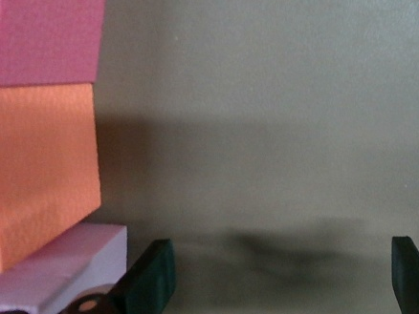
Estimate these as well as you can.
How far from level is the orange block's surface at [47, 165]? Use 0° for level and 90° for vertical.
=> 88°
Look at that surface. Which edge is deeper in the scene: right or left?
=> the right edge
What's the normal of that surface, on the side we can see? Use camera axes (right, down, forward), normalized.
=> (0.98, 0.00, -0.20)
